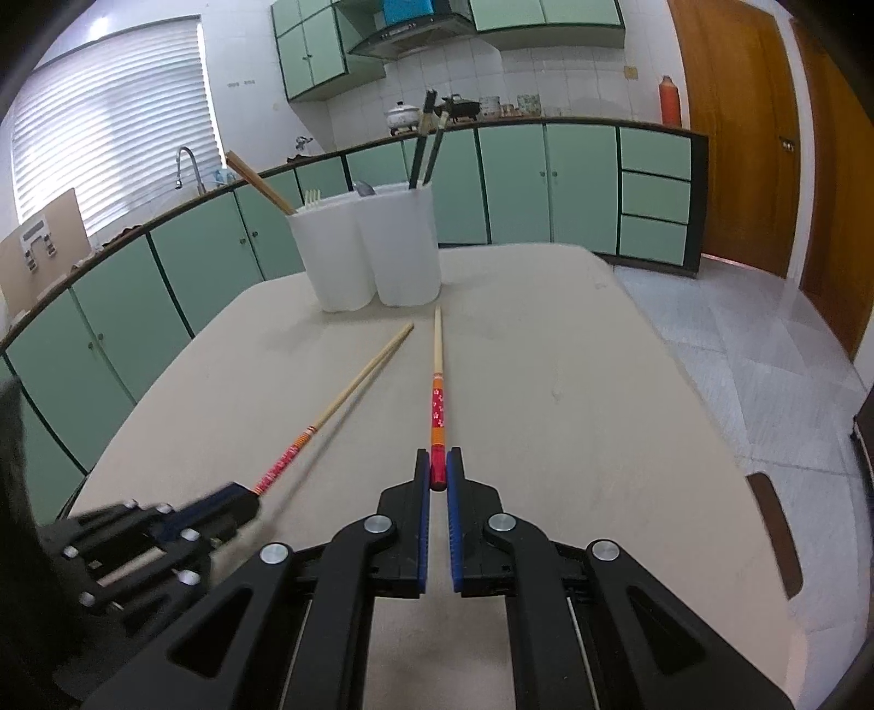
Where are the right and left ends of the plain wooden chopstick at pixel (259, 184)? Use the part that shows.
(293, 214) and (226, 154)
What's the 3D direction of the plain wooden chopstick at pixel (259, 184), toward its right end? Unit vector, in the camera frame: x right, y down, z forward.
(0.55, 0.50, 0.67)
